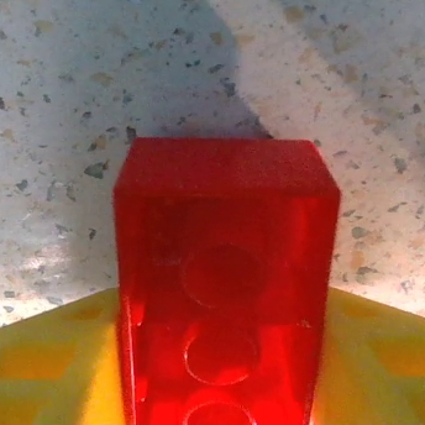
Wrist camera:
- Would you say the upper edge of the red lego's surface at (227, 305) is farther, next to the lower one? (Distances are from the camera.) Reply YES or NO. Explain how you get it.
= Normal (right, down, forward): x=0.04, y=0.47, z=-0.88
Result: NO
